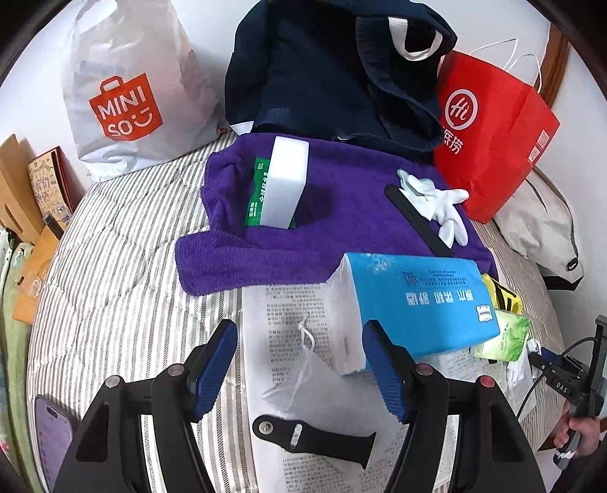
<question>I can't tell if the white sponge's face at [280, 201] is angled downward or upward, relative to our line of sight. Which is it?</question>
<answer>downward</answer>
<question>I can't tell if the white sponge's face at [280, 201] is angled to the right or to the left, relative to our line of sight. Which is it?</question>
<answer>to the left</answer>
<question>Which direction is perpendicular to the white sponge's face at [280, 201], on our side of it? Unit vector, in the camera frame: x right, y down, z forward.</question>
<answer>x=-0.13, y=0.90, z=-0.42</answer>
